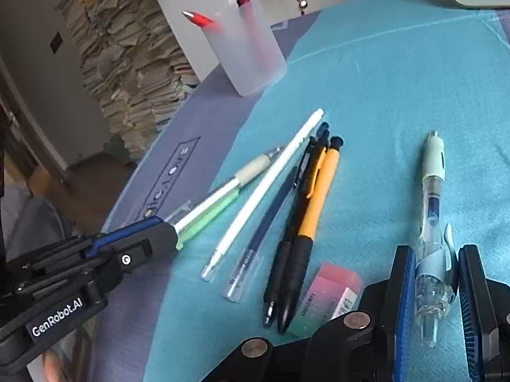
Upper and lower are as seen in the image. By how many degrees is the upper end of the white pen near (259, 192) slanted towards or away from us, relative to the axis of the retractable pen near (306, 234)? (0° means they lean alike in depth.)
Towards by 14°.

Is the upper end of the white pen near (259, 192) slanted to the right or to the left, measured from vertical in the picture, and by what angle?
Right by 35°.

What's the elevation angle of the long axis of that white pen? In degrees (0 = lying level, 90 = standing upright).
0°.

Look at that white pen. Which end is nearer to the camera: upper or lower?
Lower.

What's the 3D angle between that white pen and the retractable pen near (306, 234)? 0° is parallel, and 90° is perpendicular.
17°.

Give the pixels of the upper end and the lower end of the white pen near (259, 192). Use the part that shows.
(322, 110) and (203, 279)

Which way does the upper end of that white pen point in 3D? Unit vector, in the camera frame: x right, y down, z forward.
[0.57, -0.76, 0.31]

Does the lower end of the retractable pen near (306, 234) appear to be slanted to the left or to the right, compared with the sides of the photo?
Left.

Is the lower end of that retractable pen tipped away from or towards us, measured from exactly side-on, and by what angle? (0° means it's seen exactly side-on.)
Towards by 32°.

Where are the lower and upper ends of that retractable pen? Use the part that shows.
(281, 332) and (338, 137)

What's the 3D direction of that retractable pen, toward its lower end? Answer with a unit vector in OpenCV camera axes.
[-0.37, 0.76, -0.53]

